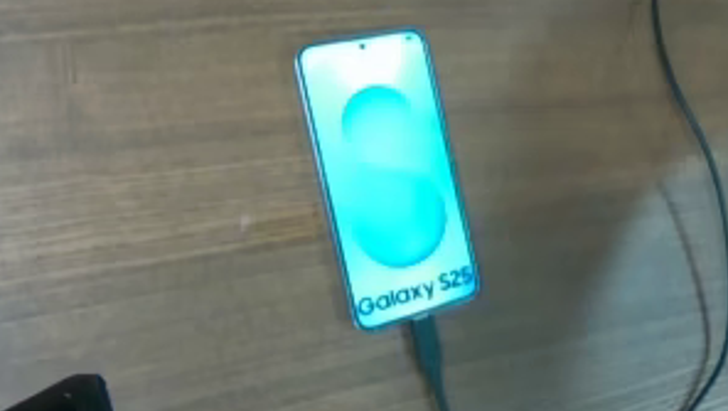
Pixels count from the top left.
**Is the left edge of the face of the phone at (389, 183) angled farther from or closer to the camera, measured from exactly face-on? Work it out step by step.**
Normal (right, down, forward): (0.28, -0.01, -0.96)
Result: closer

